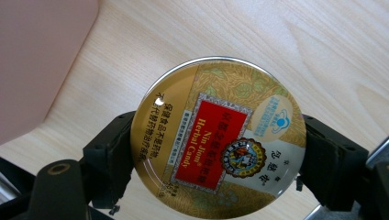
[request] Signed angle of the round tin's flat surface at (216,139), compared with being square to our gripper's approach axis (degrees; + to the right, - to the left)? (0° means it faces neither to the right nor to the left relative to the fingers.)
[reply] -2
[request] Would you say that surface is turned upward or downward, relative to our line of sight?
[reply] downward
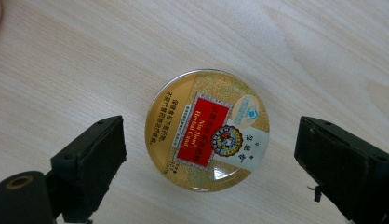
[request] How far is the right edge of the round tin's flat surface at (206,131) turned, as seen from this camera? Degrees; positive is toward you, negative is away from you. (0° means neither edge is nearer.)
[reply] -7
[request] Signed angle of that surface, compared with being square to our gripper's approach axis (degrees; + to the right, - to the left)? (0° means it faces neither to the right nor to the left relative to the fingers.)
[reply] 3
